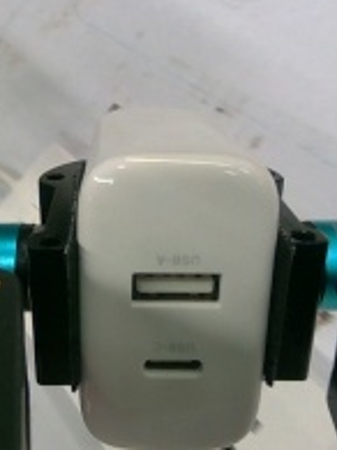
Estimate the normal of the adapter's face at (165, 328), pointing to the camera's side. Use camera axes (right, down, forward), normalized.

[0.09, 0.33, -0.94]

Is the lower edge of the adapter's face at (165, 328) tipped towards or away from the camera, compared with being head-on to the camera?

away from the camera

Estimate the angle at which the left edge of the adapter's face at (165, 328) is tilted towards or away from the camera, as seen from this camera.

towards the camera by 5°

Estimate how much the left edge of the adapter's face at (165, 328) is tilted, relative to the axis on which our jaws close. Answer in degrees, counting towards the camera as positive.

-2

